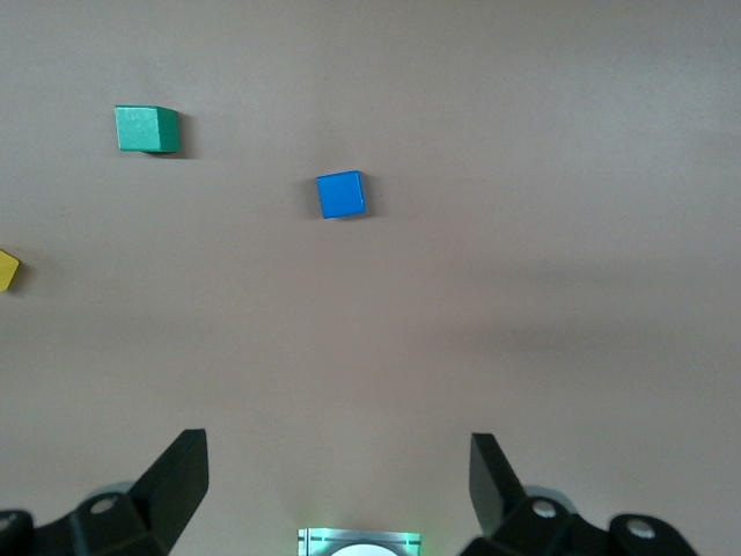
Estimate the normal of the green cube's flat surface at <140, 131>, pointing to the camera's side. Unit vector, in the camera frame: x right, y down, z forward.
x=-0.02, y=0.26, z=-0.97
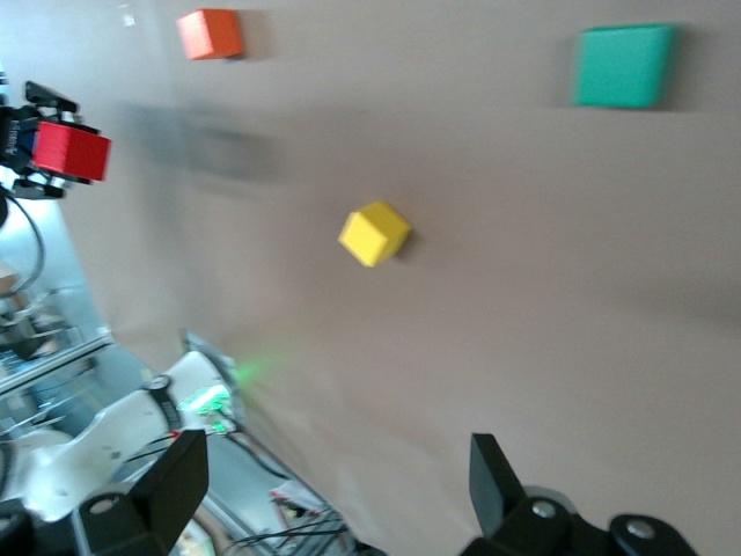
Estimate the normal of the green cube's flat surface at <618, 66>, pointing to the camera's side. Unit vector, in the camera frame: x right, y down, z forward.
x=-0.62, y=0.39, z=-0.68
